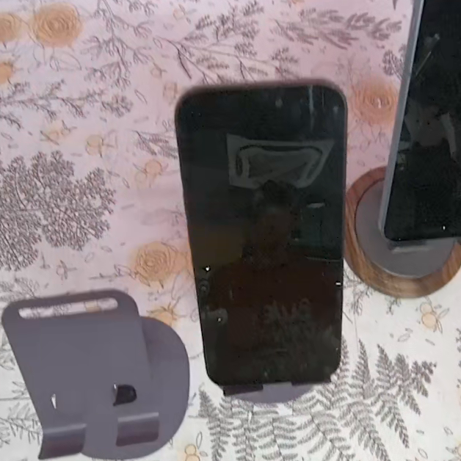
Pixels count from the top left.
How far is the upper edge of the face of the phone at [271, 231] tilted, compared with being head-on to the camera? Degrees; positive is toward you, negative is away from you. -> 27
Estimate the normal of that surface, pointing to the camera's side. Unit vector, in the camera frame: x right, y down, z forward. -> [0.02, 0.45, -0.89]
